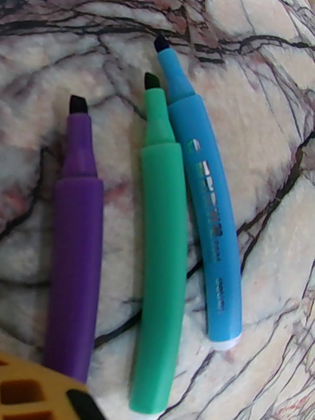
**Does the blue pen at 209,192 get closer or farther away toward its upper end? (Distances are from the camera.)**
Closer.

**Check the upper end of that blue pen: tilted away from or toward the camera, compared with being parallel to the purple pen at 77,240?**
Toward the camera.

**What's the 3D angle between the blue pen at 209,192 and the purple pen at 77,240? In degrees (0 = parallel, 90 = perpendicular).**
16 degrees.

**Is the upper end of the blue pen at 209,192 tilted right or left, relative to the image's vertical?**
Left.

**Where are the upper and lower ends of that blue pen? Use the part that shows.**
161,38 and 220,350

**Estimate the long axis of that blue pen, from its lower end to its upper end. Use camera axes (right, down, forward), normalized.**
x=-0.23, y=-0.96, z=-0.12

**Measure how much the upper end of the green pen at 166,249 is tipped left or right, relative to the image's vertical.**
Right by 1 degree.

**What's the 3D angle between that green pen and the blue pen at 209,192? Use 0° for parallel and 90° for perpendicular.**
13 degrees.

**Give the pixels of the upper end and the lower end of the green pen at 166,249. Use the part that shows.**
149,73 and 141,419

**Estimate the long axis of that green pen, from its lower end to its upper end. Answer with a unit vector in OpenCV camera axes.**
x=-0.06, y=-1.00, z=0.03

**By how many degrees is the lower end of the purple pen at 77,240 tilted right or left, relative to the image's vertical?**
Left by 2 degrees.

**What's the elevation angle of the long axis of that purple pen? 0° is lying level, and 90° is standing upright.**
2 degrees.

